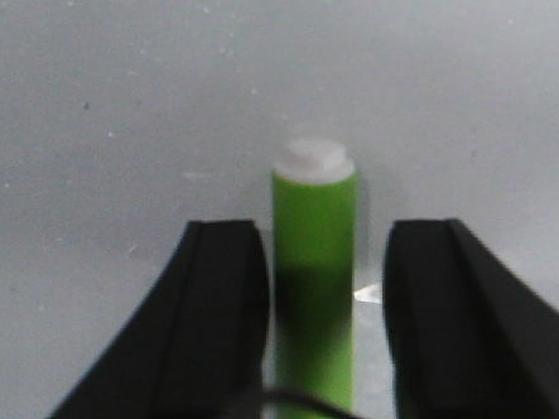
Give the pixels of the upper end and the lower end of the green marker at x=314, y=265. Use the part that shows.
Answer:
x=315, y=139 and x=312, y=408
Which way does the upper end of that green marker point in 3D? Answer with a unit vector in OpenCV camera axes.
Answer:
[0.00, -0.96, -0.30]
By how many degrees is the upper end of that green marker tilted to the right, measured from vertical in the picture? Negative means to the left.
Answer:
1
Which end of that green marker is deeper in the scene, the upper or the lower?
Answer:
The lower end
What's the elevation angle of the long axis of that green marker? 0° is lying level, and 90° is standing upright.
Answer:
2 deg
